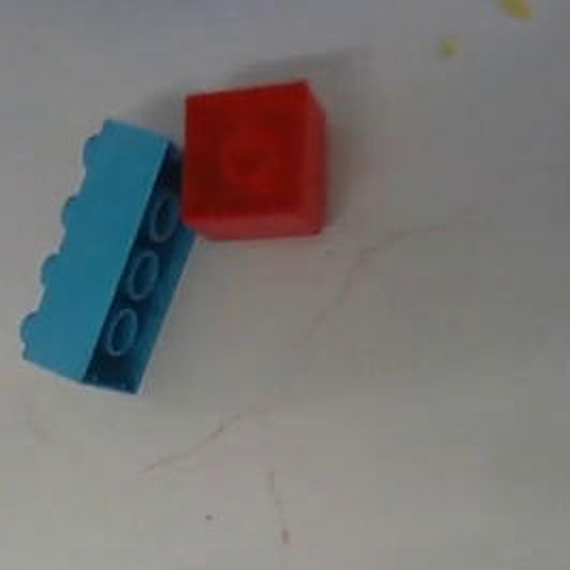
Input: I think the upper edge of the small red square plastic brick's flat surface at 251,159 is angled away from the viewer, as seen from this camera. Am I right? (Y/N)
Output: Y
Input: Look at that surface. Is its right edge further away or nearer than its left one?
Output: nearer
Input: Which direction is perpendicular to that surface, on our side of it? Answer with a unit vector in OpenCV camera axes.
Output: [-0.26, -0.12, -0.96]
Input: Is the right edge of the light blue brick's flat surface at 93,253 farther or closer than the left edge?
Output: closer
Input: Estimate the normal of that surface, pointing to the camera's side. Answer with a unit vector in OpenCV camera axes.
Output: [-0.30, -0.23, -0.93]
